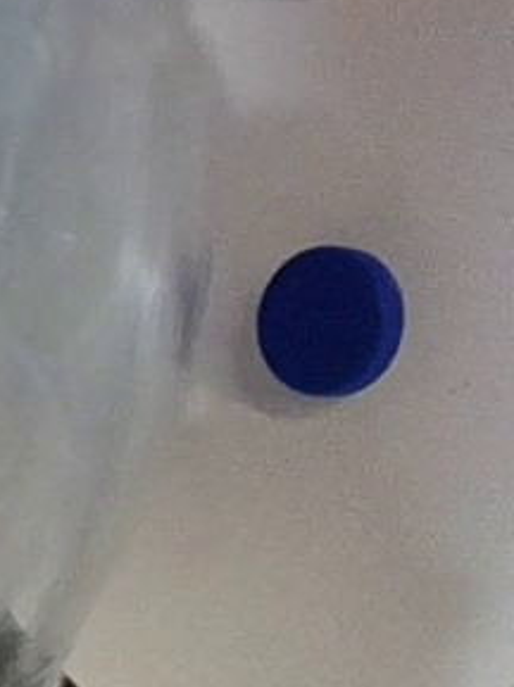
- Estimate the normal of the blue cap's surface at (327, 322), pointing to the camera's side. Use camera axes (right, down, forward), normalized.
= (-0.39, -0.08, -0.92)
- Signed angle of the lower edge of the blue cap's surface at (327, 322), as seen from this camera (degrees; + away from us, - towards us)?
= -6
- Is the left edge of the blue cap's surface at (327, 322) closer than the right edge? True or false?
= false
